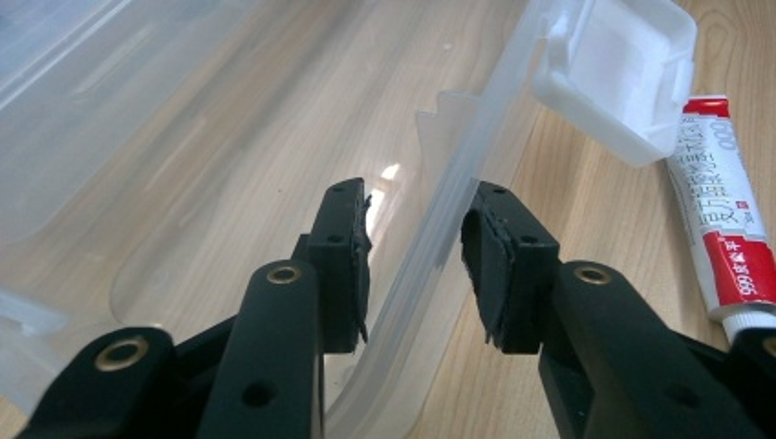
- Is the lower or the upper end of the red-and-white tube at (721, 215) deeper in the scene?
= upper
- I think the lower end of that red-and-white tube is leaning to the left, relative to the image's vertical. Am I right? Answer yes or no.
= no
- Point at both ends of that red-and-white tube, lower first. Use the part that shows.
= (749, 341) and (696, 97)
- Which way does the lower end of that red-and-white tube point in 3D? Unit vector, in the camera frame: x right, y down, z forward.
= (-0.27, 0.81, -0.52)
